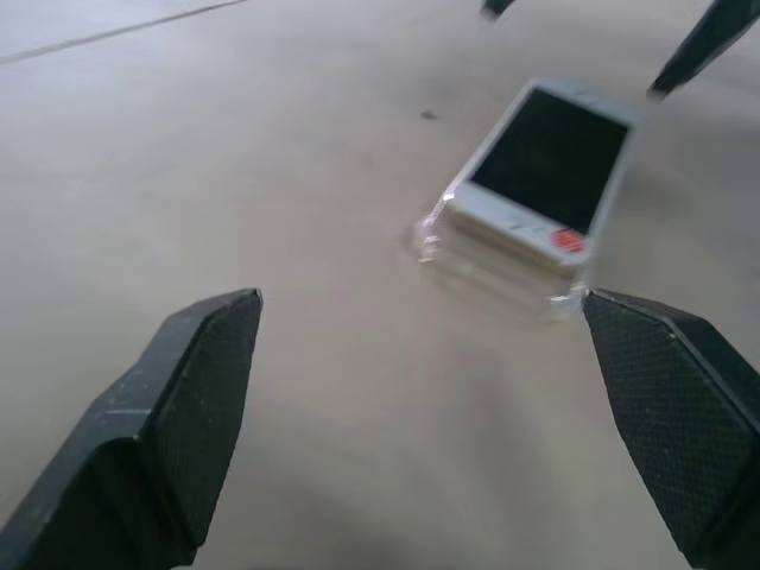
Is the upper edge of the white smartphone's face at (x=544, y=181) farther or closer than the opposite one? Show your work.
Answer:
Normal (right, down, forward): [0.13, -0.59, -0.80]
Result: farther
